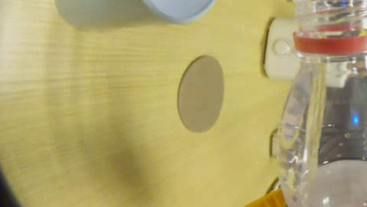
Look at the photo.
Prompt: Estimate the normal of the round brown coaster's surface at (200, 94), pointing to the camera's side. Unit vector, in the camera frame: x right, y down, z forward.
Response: x=0.77, y=0.08, z=-0.64

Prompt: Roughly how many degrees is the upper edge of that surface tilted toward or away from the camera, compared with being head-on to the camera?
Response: 6 degrees toward the camera

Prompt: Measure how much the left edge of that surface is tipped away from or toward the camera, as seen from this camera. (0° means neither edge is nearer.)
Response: 54 degrees toward the camera

